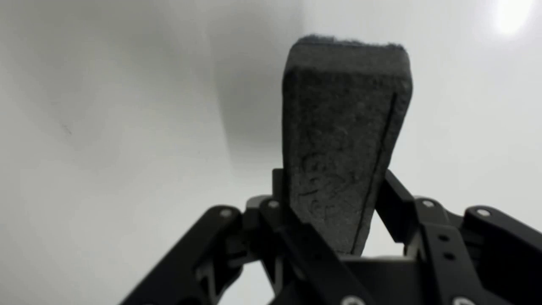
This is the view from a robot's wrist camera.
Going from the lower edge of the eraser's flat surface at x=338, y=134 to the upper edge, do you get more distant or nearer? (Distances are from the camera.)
nearer

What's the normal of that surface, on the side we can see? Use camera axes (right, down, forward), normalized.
(-0.14, 0.54, -0.83)

